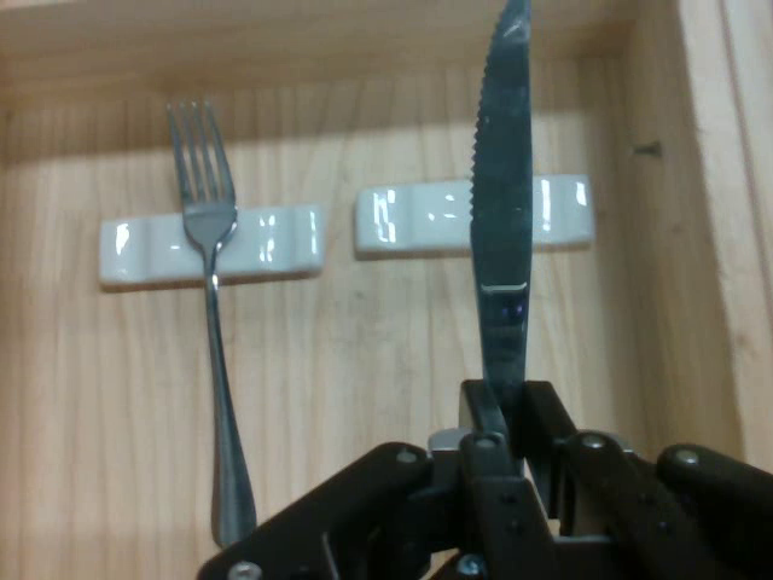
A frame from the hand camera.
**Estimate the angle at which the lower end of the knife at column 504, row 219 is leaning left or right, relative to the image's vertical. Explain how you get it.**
Ends: lower column 502, row 424; upper column 507, row 0
Result: 1 degree left

